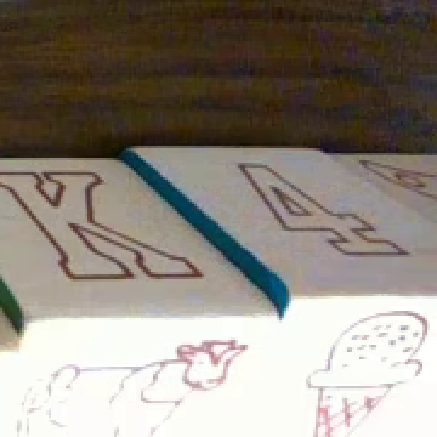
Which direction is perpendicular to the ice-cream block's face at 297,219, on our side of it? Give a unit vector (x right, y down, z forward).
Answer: (0.34, -0.81, -0.47)
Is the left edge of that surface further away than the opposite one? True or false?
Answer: false
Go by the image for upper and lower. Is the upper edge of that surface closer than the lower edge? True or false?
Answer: false
